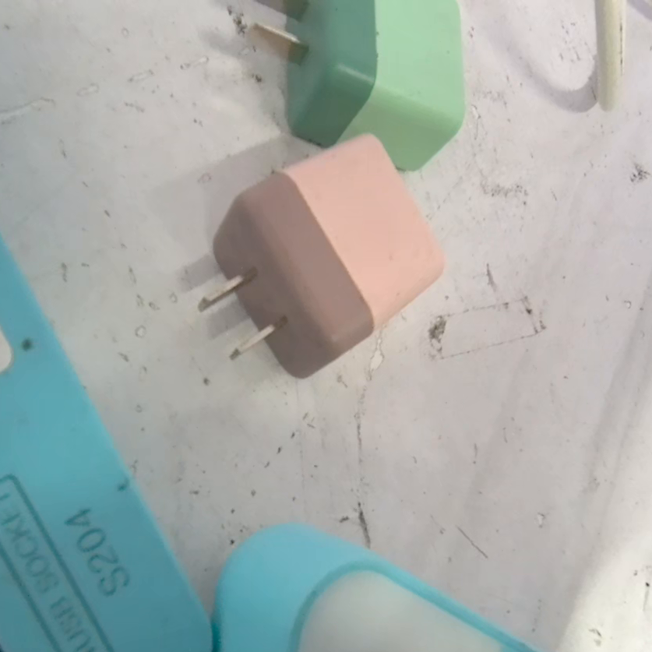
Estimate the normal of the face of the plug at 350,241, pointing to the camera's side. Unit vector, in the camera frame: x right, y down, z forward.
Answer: x=0.47, y=-0.34, z=-0.82
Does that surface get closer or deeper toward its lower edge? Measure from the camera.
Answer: Closer
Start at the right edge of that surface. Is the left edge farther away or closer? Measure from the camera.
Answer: Closer
